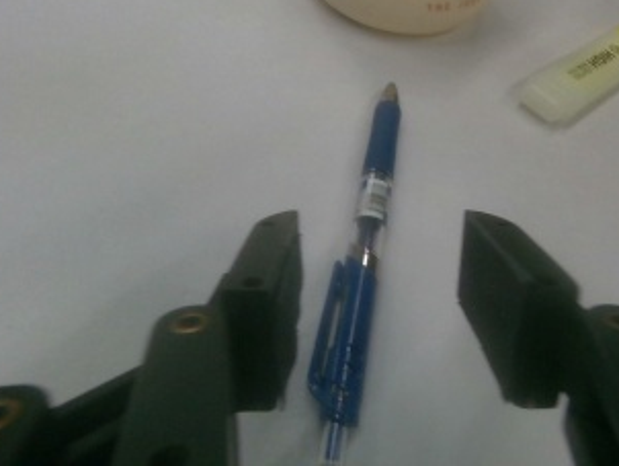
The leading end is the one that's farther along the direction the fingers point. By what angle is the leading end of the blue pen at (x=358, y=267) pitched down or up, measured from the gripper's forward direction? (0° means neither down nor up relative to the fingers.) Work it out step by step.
Ends: upper (x=395, y=85); lower (x=318, y=464)
Axis, lower to upper (right, down, forward): x=0.24, y=-0.85, z=0.48
Fingers: x=0.06, y=-0.33, z=0.94
Result: 41 degrees up

